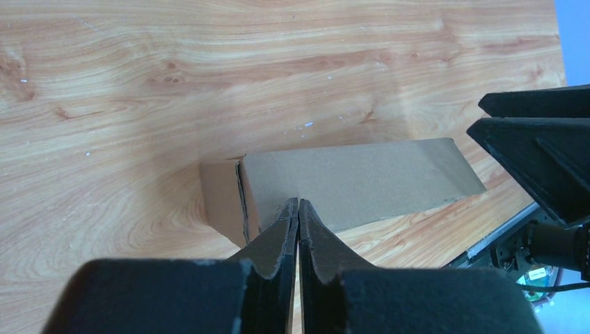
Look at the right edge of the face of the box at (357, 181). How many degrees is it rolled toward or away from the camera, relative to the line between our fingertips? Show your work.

Normal (right, down, forward): x=0.40, y=-0.38, z=-0.83
Line between the fingertips: x=1.00, y=0.01, z=-0.01
Result: away by 24°

